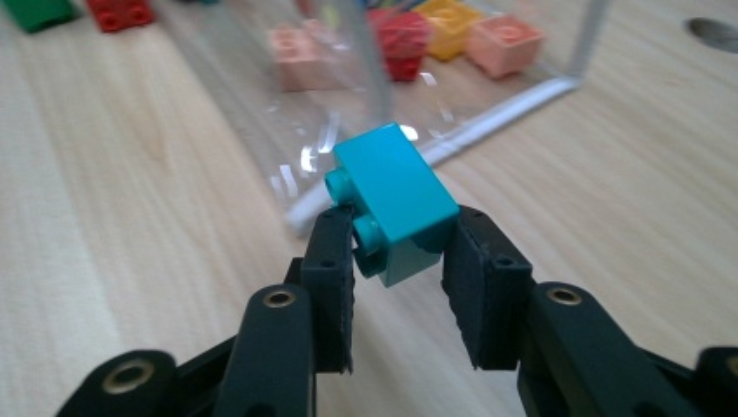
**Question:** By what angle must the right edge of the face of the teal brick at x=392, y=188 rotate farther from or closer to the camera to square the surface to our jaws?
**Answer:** Turn it farther from the camera by 1°

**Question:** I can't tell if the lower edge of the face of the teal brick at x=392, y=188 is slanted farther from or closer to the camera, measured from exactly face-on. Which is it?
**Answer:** Closer

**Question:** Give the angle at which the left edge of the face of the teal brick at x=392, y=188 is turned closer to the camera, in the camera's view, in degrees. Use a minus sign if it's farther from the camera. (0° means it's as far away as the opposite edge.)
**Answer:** 3

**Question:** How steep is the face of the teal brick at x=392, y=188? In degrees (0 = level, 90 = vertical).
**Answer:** 7°

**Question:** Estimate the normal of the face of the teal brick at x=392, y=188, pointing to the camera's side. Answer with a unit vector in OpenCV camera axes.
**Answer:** (0.00, -0.50, -0.87)

